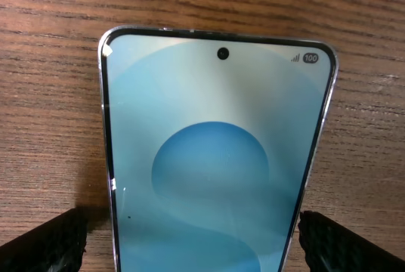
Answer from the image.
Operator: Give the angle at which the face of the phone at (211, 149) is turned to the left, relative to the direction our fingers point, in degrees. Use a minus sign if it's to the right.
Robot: -5
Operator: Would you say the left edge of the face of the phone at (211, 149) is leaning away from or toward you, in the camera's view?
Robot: toward me
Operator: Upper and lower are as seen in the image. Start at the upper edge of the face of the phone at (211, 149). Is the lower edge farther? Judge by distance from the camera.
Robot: yes
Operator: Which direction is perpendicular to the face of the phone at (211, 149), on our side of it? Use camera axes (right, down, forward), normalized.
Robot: (0.11, 0.35, -0.93)
